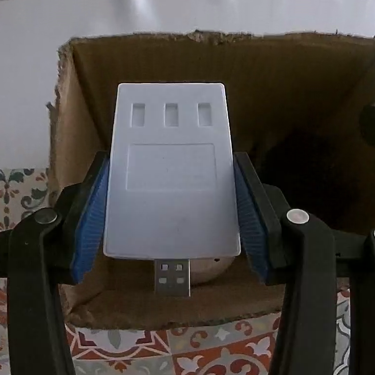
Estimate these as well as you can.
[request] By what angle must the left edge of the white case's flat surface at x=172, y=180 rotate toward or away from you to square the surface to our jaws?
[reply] turn it 2° toward me
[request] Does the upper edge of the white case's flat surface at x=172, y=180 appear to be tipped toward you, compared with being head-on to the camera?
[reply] no
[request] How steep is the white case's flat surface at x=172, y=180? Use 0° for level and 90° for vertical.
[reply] 6°
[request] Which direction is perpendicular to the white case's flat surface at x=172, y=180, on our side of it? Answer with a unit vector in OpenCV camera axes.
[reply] x=0.04, y=-0.30, z=-0.95
